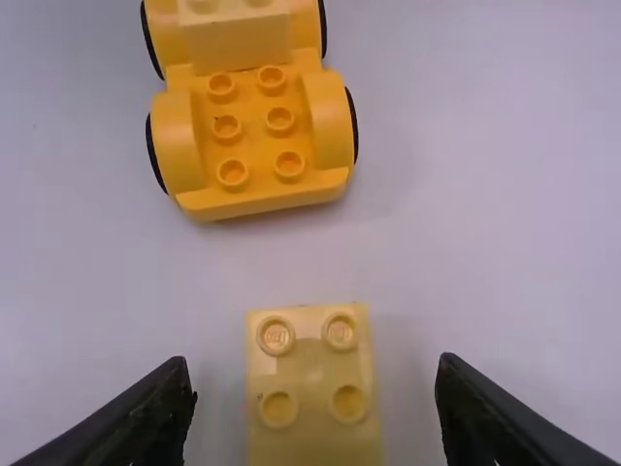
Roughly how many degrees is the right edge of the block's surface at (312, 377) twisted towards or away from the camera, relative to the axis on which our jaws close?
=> 5 deg away from the camera
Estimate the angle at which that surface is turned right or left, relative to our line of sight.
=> 4 deg right
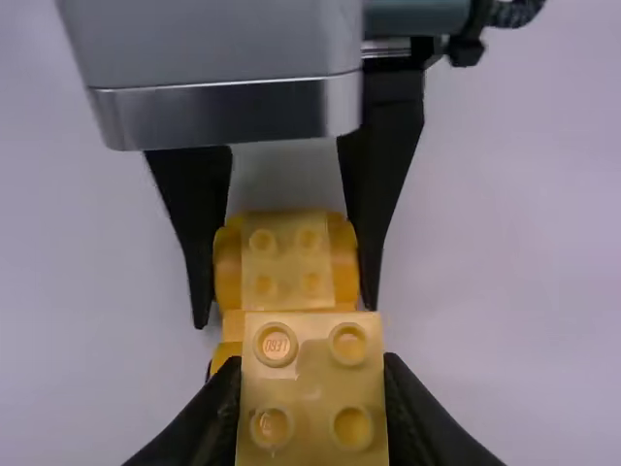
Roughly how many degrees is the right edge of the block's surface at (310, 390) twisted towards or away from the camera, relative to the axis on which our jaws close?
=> 1 deg towards the camera
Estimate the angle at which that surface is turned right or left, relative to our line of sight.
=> 2 deg left
